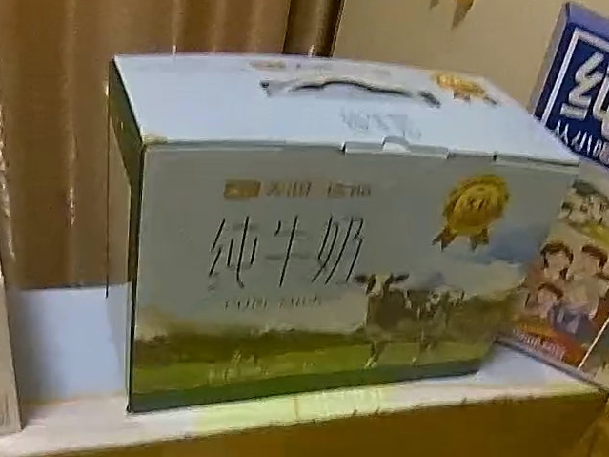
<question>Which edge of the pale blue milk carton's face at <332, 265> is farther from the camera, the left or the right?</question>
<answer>right</answer>
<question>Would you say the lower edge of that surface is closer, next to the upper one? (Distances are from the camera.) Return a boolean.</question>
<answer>false</answer>
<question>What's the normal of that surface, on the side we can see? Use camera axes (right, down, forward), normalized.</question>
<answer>x=0.33, y=0.57, z=-0.75</answer>
